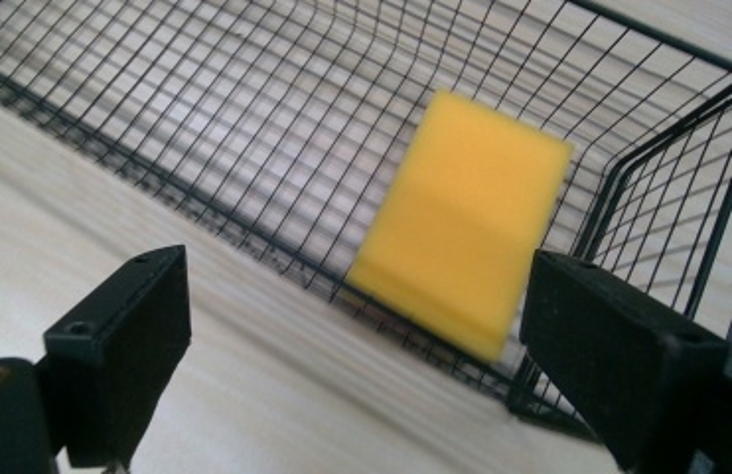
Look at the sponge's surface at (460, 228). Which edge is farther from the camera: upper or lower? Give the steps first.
Normal (right, down, forward): [0.09, -0.26, -0.96]
Result: The upper edge
